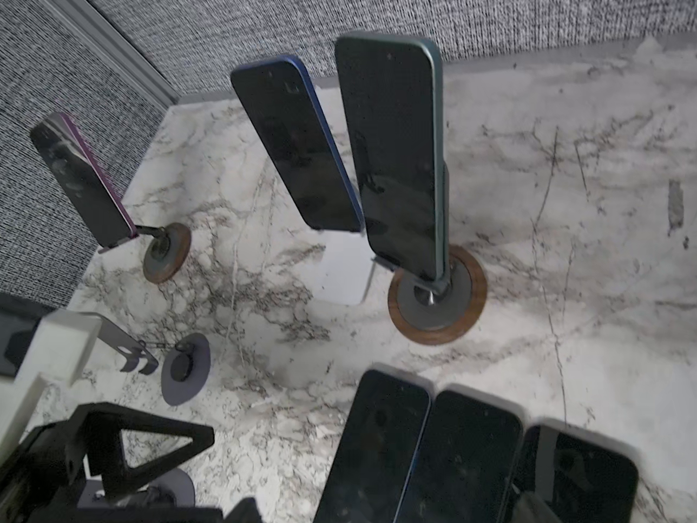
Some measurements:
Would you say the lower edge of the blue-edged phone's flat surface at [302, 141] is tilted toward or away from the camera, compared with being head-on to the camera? Away.
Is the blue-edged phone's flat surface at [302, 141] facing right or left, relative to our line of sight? Left.
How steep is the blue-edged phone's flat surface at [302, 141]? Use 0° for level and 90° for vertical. 71 degrees.
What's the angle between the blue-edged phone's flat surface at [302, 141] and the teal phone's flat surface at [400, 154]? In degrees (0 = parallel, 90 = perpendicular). 17 degrees.
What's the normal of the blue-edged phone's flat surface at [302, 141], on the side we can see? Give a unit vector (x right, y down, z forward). [-0.45, 0.71, -0.55]
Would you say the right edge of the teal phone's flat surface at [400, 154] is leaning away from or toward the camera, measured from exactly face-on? Toward.
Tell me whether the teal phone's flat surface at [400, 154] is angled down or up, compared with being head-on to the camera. Down.
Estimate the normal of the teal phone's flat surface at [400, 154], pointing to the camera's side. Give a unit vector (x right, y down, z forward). [-0.68, 0.57, -0.45]
